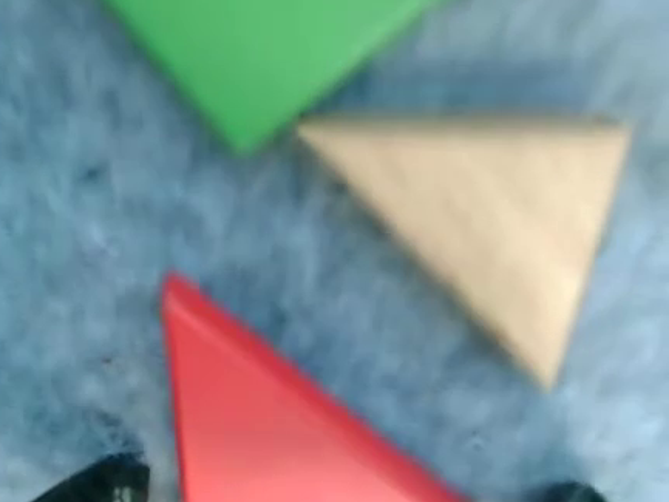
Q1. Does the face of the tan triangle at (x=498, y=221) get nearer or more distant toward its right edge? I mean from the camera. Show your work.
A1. Normal (right, down, forward): x=0.12, y=0.42, z=-0.90
Result: more distant

